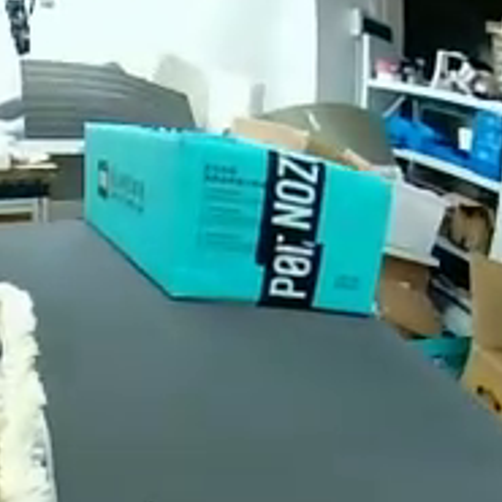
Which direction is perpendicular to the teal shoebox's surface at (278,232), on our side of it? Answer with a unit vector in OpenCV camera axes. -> [0.44, 0.28, -0.85]
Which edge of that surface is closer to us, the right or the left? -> left
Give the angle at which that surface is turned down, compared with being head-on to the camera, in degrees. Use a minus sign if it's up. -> 17
